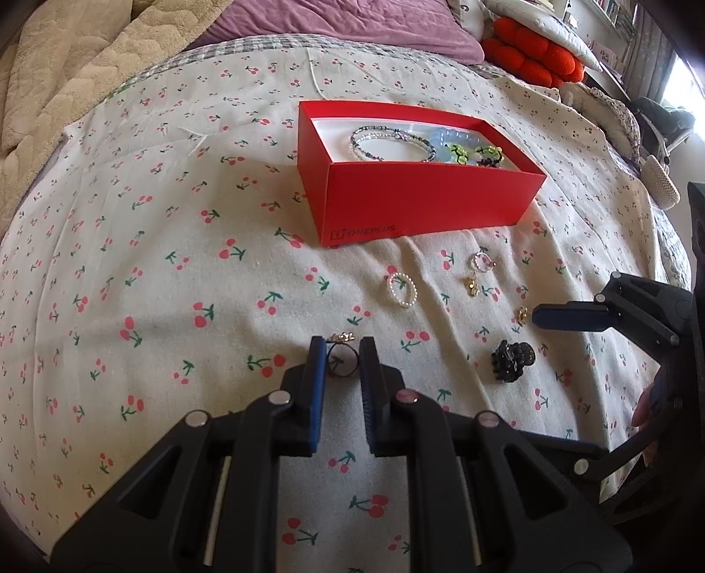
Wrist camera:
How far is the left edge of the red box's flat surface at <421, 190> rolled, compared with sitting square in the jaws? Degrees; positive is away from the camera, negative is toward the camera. -15
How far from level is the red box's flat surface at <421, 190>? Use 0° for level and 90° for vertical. 84°.
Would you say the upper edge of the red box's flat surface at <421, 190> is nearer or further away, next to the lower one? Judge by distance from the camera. Nearer.
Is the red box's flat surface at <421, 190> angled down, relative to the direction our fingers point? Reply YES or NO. YES
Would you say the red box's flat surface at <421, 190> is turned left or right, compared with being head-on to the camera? Right.
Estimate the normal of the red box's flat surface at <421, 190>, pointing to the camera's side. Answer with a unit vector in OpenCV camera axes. [0.29, 0.82, -0.49]
